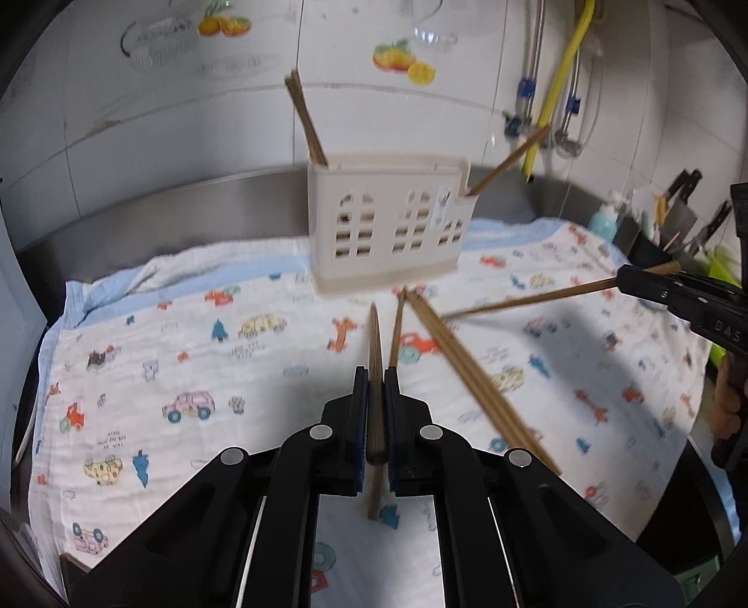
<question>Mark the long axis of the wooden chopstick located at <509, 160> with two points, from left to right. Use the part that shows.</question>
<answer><468, 197> and <550, 125></answer>
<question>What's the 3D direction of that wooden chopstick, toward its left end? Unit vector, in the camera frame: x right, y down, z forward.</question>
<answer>x=-0.53, y=0.43, z=0.73</answer>
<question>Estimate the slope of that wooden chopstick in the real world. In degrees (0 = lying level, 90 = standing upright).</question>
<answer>58 degrees.</answer>
